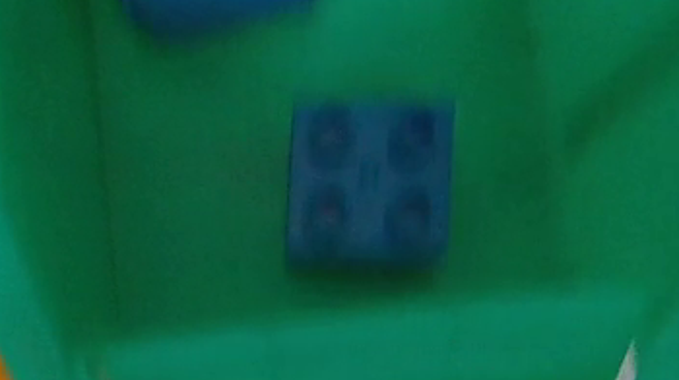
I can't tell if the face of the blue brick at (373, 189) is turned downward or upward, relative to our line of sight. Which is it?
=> up
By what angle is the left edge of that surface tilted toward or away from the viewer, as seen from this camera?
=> 6° toward
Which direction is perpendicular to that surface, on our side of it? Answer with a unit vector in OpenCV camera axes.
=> [0.06, -0.26, -0.96]
